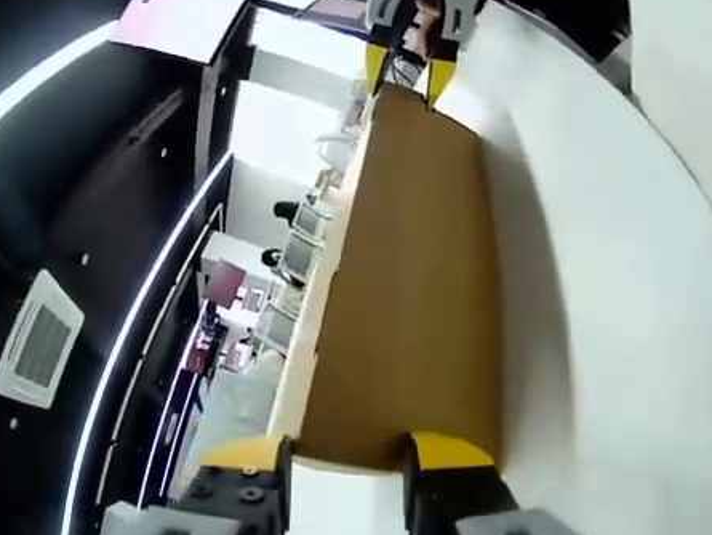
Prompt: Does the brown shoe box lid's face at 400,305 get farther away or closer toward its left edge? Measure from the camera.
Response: closer

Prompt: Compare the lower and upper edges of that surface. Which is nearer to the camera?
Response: lower

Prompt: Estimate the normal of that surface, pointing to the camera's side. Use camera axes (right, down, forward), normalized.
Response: [0.40, -0.49, -0.77]

